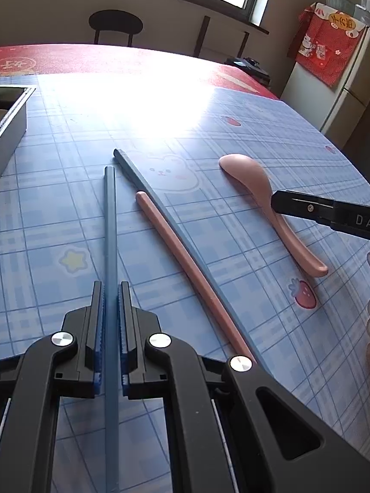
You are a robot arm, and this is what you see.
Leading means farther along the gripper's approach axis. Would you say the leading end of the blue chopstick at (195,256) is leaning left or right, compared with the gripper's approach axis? Left
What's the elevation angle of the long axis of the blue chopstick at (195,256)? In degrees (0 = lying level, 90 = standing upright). 0 degrees
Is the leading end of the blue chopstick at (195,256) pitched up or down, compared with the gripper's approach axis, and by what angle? 38 degrees up
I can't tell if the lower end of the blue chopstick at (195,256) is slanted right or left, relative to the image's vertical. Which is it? Right
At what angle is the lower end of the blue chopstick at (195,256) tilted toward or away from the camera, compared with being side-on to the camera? 21 degrees toward the camera
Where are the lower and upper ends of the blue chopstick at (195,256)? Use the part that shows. (265,368) and (116,148)
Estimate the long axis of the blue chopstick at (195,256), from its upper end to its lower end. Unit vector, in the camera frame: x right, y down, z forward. x=0.54, y=0.78, z=-0.32
